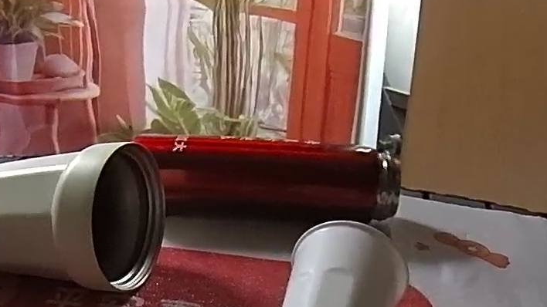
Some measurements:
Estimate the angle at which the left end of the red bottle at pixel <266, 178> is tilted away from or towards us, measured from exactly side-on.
away from us by 4°

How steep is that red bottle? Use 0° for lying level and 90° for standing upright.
2°

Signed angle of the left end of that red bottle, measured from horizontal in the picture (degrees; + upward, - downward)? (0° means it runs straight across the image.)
5

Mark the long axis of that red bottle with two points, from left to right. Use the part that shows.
<132, 170> and <399, 194>

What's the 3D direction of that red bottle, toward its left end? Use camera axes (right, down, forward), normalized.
[-0.99, -0.09, 0.06]

